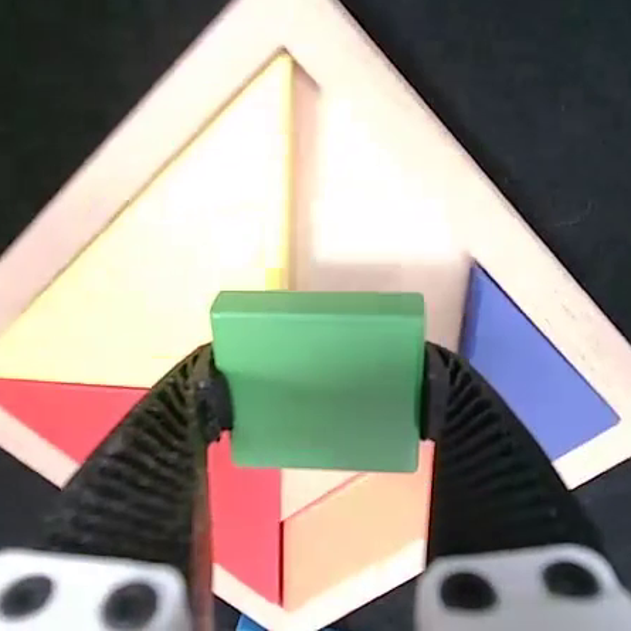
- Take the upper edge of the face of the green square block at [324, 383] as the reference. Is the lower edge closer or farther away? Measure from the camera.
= farther away
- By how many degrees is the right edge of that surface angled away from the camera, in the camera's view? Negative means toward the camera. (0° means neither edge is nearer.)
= -8
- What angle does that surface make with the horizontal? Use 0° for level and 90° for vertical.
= 5 deg
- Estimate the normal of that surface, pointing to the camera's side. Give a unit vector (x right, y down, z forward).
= x=-0.13, y=0.46, z=-0.88
